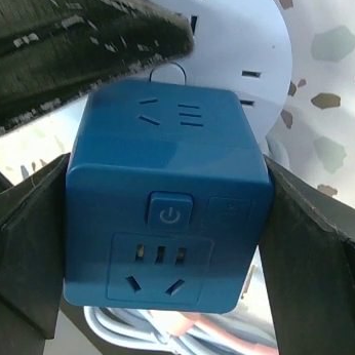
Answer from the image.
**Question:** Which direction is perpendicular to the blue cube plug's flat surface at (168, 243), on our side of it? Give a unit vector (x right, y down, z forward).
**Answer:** (0.06, 0.57, -0.82)

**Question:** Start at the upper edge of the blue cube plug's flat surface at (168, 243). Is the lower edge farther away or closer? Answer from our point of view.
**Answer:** Farther away

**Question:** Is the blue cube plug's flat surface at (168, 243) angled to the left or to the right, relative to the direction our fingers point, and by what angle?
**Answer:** Right by 2°

